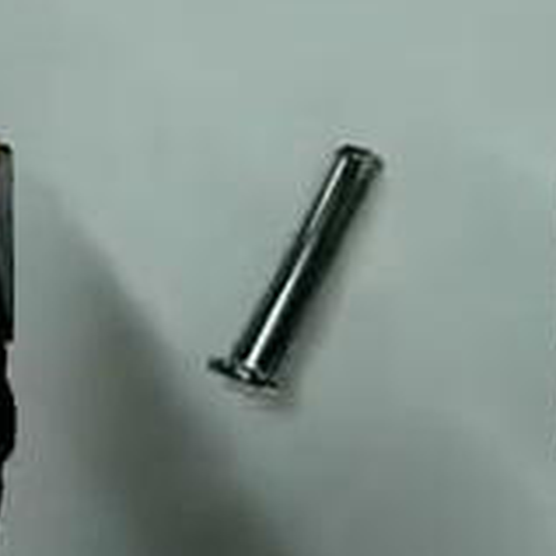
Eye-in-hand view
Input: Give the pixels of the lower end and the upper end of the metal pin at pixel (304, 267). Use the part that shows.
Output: (242, 383) and (362, 148)
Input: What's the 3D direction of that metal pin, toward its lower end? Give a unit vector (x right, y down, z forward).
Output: x=-0.43, y=0.88, z=-0.19
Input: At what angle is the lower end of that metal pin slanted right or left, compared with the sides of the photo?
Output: 27 deg left
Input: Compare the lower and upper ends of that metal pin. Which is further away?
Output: upper
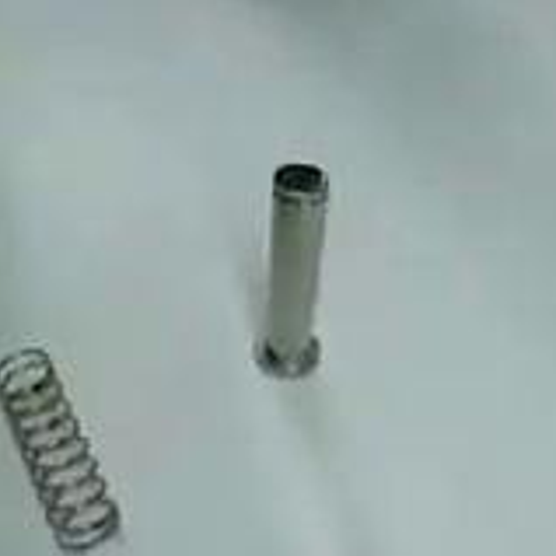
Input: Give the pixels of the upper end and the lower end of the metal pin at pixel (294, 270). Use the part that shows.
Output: (301, 165) and (286, 377)
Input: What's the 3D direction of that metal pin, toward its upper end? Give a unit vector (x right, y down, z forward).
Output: x=0.04, y=-0.70, z=-0.71
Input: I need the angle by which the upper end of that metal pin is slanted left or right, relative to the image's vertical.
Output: 4 deg right
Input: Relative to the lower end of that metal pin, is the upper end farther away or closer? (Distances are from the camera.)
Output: closer
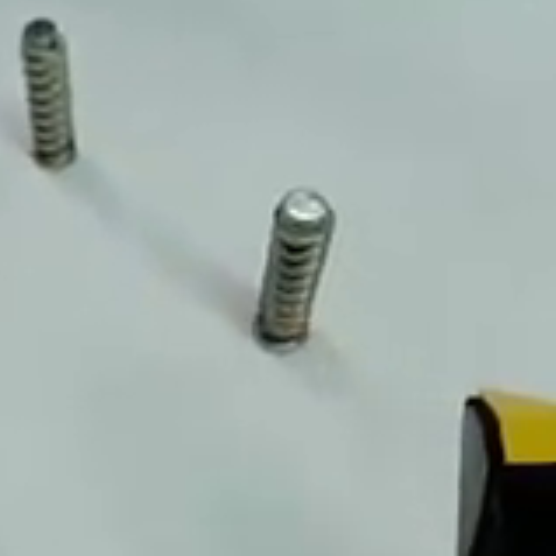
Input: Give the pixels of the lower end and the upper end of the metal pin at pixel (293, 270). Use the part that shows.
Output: (274, 348) and (310, 190)
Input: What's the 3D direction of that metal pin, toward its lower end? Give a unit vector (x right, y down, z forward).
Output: x=-0.12, y=0.62, z=0.78
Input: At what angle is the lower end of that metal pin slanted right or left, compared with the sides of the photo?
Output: 13 deg left
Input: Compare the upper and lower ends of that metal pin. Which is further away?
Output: lower
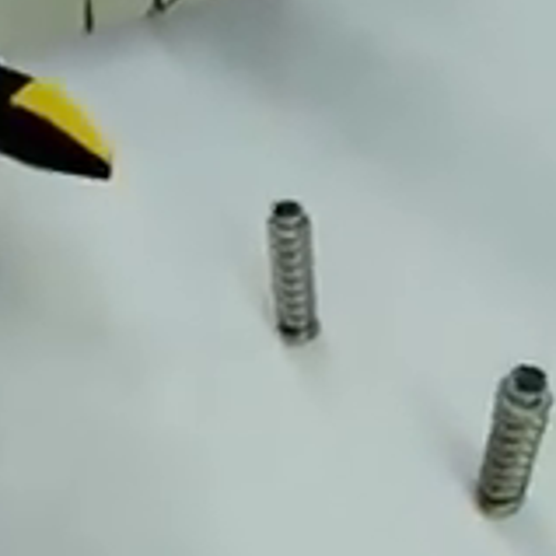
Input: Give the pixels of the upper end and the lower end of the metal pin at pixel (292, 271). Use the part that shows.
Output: (287, 200) and (298, 341)
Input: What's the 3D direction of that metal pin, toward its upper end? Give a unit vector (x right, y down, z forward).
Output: x=-0.07, y=-0.76, z=-0.64
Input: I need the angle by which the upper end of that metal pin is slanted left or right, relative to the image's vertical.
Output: 4 deg left
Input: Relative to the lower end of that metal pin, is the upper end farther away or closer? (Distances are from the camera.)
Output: closer
